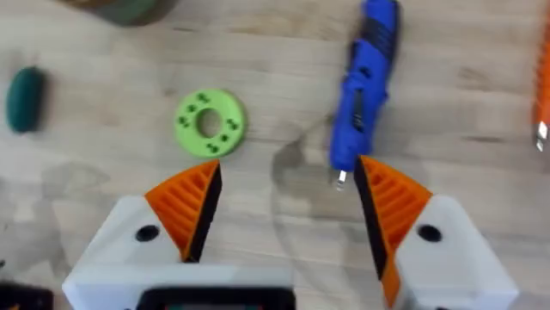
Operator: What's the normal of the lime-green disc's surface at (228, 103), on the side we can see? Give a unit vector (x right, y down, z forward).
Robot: (-0.15, 0.05, -0.99)
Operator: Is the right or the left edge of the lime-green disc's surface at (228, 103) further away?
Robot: left
